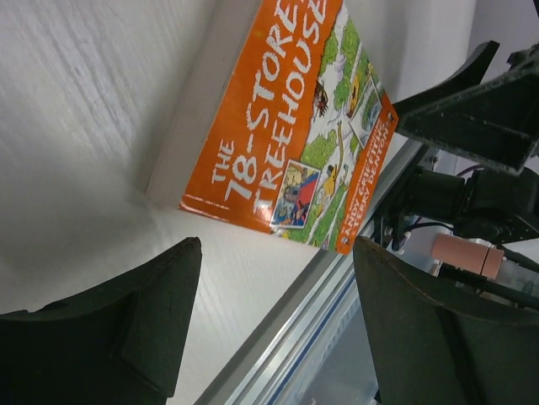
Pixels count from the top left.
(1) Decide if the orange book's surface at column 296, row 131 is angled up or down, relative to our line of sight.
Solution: down
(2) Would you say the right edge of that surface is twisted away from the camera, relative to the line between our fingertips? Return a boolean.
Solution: true
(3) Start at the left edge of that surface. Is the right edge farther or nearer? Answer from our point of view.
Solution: farther
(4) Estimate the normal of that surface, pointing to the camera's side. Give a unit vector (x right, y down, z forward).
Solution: [0.77, 0.26, -0.58]
